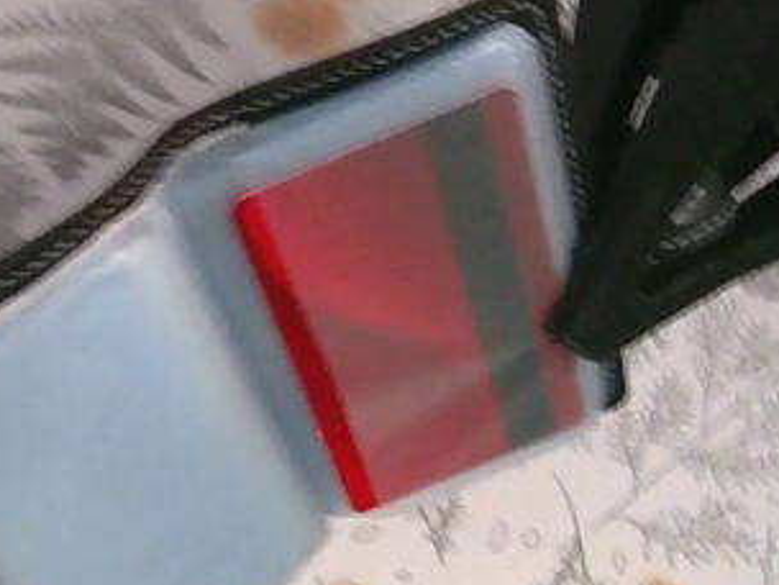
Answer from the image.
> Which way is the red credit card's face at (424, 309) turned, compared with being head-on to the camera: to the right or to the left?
to the right
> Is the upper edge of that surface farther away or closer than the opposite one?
closer
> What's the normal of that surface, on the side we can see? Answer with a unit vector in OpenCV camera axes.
x=0.35, y=0.51, z=-0.79
